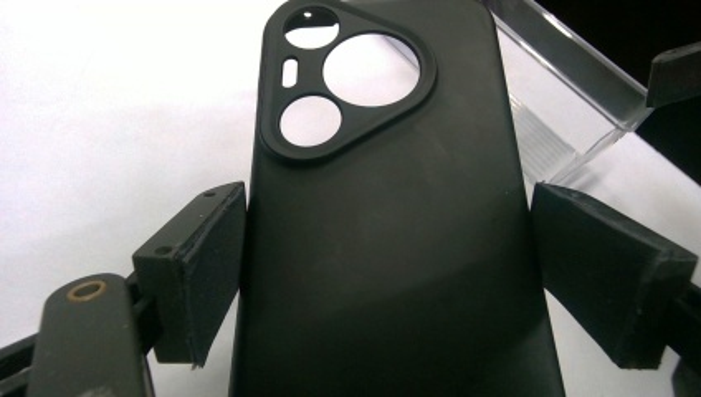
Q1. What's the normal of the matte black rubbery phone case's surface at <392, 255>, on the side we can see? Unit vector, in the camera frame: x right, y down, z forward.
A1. [-0.10, -0.31, -0.94]

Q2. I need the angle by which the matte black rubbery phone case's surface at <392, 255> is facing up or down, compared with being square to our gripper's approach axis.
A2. Up by 36 degrees

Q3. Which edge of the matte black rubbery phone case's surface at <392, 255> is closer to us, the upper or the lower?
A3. The lower edge

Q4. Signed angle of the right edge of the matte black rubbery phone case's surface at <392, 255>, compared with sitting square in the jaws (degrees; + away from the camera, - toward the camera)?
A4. -6

